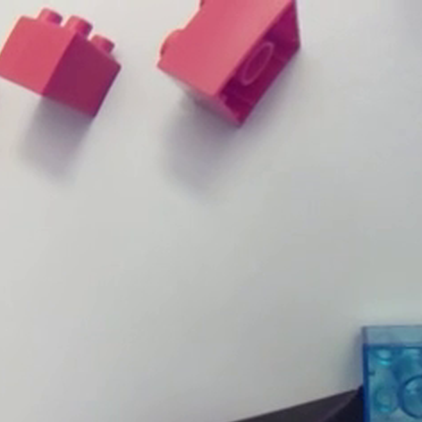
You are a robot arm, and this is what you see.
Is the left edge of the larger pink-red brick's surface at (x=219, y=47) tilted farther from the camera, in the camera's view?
Yes
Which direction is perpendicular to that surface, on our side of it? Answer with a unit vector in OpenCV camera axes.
(-0.28, -0.02, -0.96)
